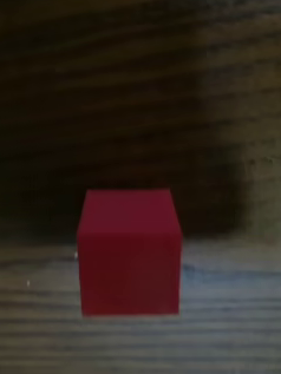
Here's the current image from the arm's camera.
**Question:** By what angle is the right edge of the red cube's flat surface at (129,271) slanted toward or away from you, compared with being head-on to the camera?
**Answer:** 1° away.

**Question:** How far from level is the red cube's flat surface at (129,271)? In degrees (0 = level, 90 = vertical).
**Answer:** 5°.

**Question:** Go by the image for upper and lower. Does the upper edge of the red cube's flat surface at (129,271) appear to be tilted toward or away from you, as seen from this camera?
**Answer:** Toward.

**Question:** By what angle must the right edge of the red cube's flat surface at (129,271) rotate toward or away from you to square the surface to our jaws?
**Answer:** Turn it 4° toward me.

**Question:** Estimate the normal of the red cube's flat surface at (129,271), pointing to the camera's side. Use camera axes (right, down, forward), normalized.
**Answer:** (0.05, 0.29, -0.96)

